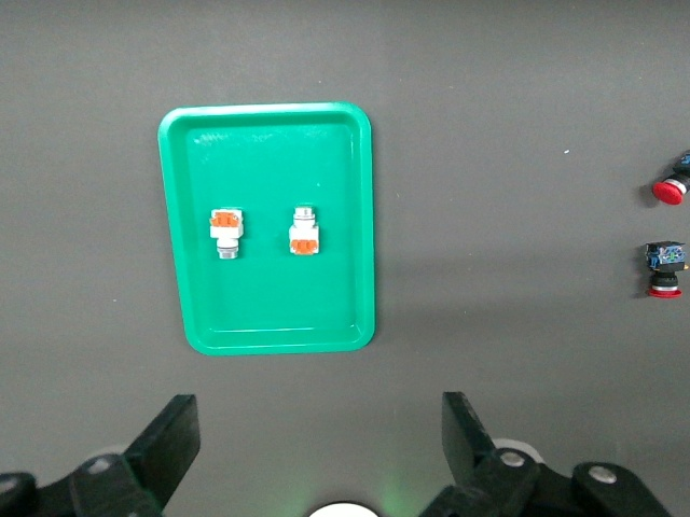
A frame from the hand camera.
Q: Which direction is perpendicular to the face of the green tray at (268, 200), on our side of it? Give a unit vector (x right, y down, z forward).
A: x=0.01, y=0.24, z=-0.97
